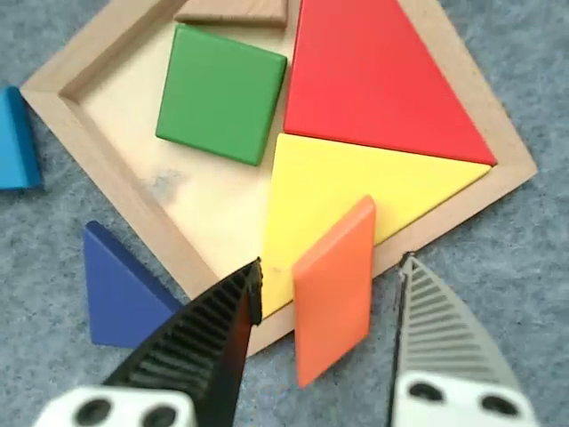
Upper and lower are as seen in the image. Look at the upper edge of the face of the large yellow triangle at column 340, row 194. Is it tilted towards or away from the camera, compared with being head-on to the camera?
Towards the camera
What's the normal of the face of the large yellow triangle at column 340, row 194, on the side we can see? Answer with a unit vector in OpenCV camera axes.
[-0.08, 0.23, -0.97]
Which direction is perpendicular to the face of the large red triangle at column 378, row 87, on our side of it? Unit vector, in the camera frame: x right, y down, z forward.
[-0.06, 0.24, -0.97]
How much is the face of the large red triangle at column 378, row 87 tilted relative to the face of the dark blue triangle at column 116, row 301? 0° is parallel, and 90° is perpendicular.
1 degree
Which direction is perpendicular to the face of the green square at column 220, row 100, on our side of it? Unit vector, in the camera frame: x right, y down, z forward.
[-0.09, 0.22, -0.97]
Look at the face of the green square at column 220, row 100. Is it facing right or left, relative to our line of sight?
Left
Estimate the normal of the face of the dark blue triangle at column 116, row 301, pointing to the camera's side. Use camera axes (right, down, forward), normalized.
[-0.07, 0.22, -0.97]
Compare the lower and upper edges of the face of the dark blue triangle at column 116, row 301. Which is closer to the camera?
The upper edge
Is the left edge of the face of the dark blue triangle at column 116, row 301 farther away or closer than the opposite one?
Farther away
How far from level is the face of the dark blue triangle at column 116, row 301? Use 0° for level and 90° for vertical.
1 degree
